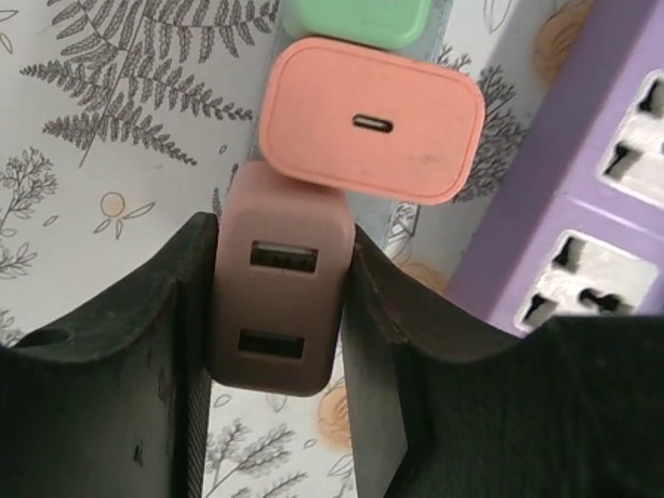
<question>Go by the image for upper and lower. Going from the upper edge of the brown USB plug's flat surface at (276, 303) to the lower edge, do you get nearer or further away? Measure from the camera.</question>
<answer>Further away</answer>
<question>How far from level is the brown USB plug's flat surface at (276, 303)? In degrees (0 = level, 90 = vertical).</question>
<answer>5°</answer>
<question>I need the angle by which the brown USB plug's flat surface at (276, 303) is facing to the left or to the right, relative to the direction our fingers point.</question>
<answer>To the left by 1°</answer>
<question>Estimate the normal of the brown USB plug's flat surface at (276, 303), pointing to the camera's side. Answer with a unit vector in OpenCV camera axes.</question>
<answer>[0.06, 0.32, -0.94]</answer>
